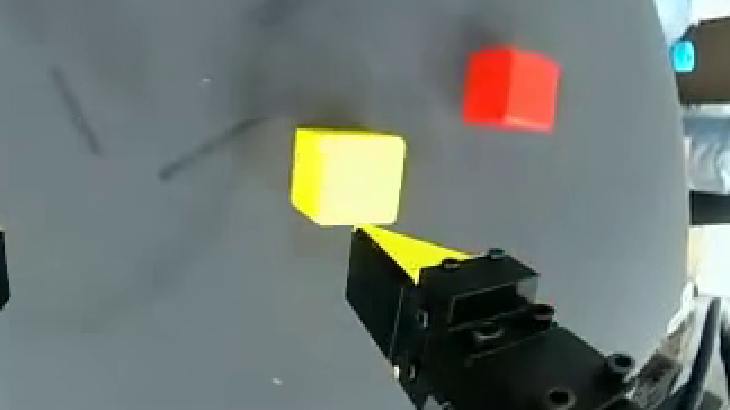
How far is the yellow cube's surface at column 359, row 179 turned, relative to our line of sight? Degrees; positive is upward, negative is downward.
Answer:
-11
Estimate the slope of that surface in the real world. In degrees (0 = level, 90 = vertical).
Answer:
4 degrees
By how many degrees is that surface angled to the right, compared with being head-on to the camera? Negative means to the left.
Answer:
22
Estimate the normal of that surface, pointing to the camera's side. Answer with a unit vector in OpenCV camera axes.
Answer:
(0.37, 0.24, -0.90)
